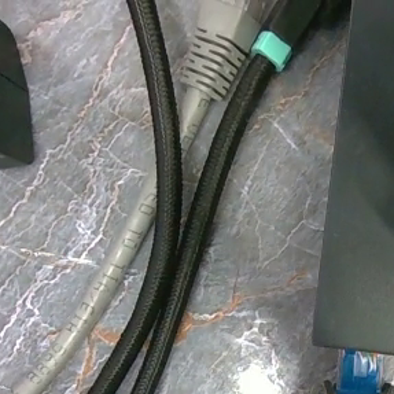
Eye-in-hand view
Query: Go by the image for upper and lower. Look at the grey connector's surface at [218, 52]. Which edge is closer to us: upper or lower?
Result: lower
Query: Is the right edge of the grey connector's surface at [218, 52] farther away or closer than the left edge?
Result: closer
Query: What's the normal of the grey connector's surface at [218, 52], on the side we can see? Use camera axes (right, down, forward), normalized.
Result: x=-0.27, y=-0.12, z=-0.96
